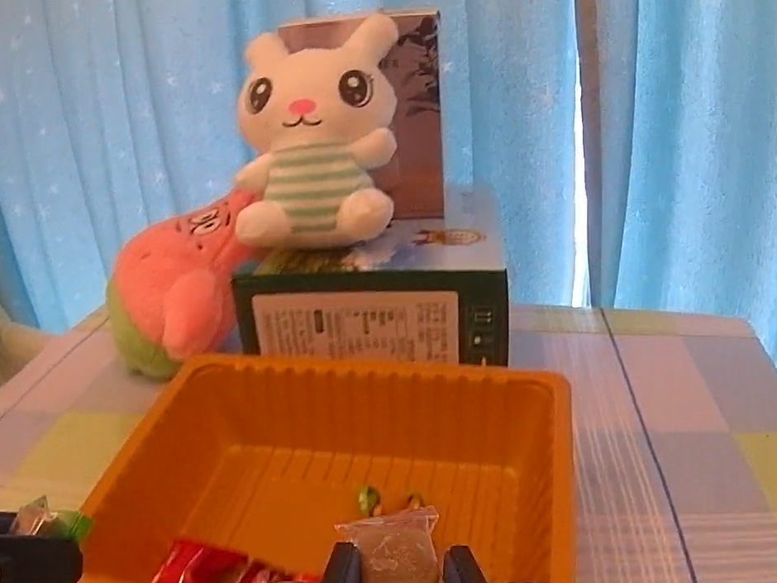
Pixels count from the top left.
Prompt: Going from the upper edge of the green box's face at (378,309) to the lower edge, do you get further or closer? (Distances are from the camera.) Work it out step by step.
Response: Normal (right, down, forward): (-0.13, 0.32, -0.94)
Result: Further.

